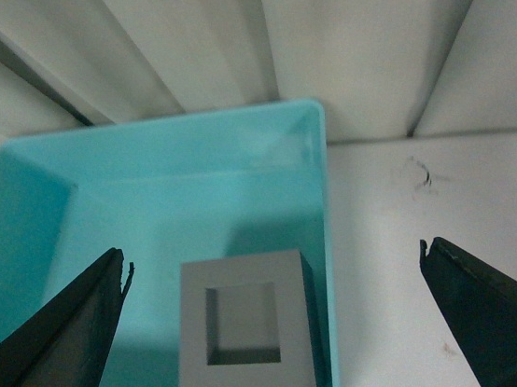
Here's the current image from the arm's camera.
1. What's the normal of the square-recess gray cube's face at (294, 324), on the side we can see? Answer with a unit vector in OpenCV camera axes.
[-0.25, -0.37, -0.90]
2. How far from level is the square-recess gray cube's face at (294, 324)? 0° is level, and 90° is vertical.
2 degrees.
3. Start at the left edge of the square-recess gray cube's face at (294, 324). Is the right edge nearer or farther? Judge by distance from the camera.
Nearer.
